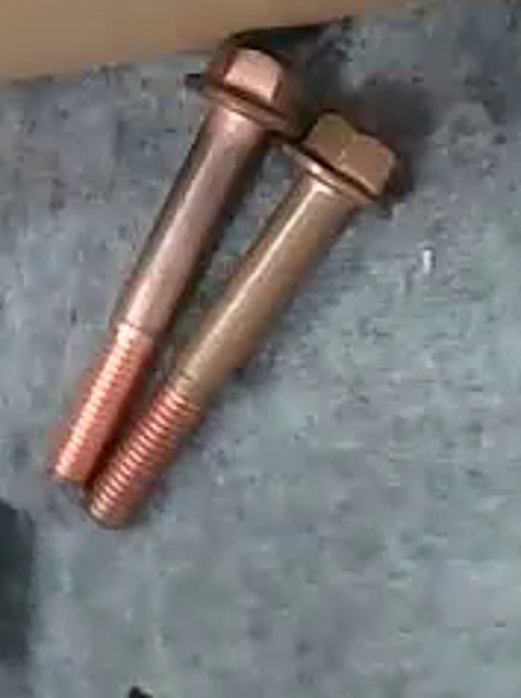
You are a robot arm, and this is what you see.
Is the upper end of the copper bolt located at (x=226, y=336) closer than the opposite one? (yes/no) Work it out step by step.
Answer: Ends: upper (x=366, y=133); lower (x=99, y=522)
Axis, lower to upper (right, down, forward): x=0.56, y=-0.81, z=-0.19
Result: Yes.
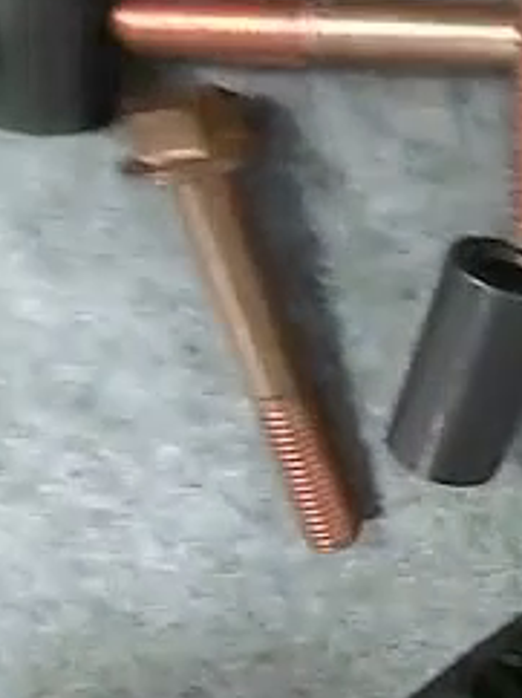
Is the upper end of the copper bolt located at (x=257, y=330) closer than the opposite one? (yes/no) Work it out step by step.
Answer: Ends: upper (x=170, y=96); lower (x=338, y=549)
Axis, lower to upper (right, down, forward): x=-0.30, y=-0.89, z=-0.34
Result: Yes.
